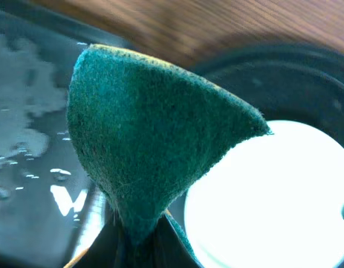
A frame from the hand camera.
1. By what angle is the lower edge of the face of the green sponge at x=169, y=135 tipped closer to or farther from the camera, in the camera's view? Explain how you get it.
Normal (right, down, forward): (0.16, 0.11, -0.98)
Result: 7 degrees farther
